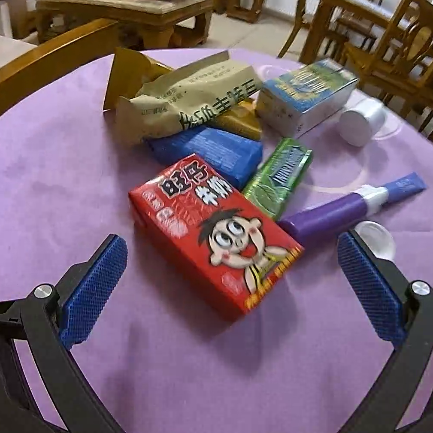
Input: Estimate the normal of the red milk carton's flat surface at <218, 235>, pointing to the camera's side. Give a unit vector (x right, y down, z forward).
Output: x=0.14, y=-0.47, z=-0.87
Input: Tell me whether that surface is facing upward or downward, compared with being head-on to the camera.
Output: Up
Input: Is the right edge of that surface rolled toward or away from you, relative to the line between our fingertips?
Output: Away
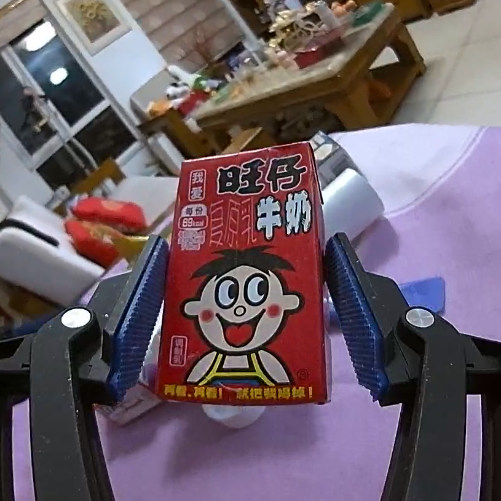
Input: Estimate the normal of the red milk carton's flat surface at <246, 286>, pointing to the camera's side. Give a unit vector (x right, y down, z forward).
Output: x=-0.20, y=-0.36, z=-0.91
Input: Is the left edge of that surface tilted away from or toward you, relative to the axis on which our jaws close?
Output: Away
